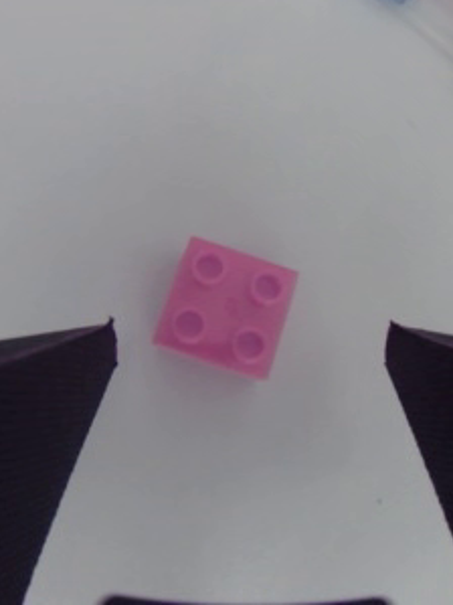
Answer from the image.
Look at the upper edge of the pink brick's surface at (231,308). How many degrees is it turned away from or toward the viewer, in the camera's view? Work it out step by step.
Normal (right, down, forward): x=0.08, y=-0.15, z=-0.99
Result: 8° away from the viewer

